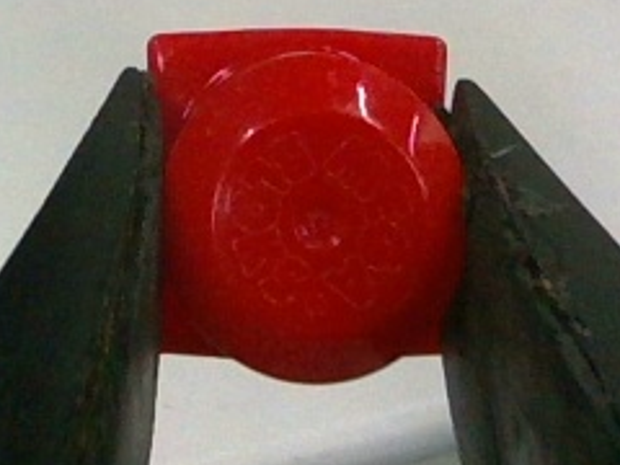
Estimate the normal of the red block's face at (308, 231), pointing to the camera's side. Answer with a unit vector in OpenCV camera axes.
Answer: (0.11, 0.22, -0.97)
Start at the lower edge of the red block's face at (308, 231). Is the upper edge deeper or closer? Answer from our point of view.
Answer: closer
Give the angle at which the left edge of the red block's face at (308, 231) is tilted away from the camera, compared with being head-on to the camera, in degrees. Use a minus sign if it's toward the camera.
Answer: -7
